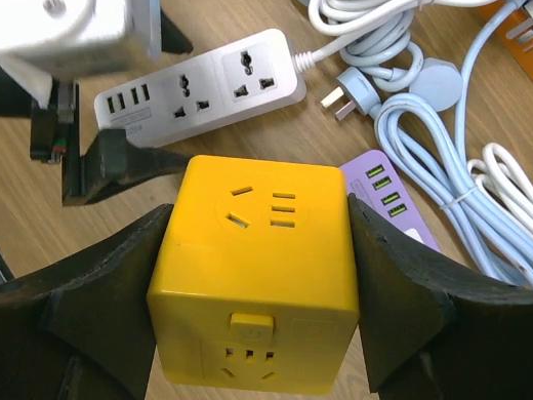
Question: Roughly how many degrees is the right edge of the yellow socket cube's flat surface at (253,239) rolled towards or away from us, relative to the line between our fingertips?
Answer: 5° away from us

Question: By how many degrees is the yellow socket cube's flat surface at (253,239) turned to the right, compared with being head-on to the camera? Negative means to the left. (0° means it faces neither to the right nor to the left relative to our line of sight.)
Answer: 2

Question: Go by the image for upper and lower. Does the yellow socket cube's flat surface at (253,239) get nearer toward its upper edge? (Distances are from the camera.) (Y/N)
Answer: N

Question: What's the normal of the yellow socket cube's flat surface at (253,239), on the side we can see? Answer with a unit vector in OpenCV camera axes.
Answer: [0.06, -0.67, -0.74]

